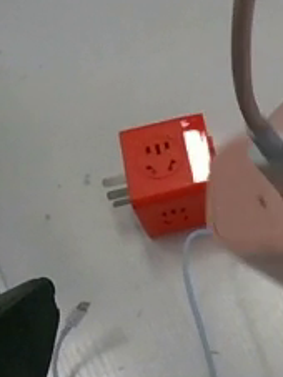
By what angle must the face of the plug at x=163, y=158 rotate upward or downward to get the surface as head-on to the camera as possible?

Turn it down by 28 degrees.

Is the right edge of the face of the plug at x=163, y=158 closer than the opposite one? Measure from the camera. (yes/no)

Yes.

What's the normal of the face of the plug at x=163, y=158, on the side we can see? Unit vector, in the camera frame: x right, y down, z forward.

x=-0.23, y=-0.43, z=-0.88

